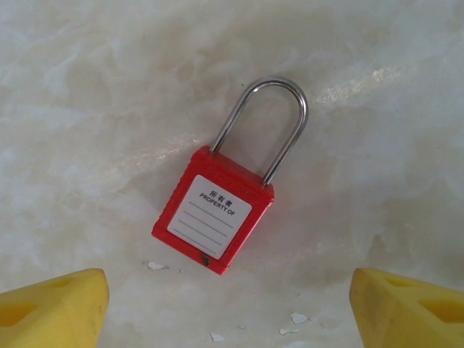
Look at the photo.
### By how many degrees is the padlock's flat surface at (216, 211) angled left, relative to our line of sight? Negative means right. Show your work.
Normal (right, down, forward): (-0.11, 0.23, -0.97)
Result: 10

